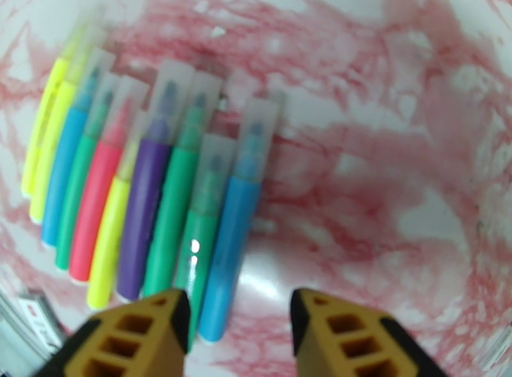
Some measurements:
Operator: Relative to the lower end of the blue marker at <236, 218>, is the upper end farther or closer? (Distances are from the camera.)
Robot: closer
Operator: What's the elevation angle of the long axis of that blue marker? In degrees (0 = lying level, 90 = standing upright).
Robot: 5°
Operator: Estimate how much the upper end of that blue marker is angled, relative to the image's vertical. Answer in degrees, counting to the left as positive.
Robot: -13
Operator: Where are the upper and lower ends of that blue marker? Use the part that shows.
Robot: <265, 91> and <208, 342>
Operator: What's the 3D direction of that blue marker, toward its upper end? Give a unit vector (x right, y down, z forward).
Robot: x=0.22, y=-0.97, z=-0.10
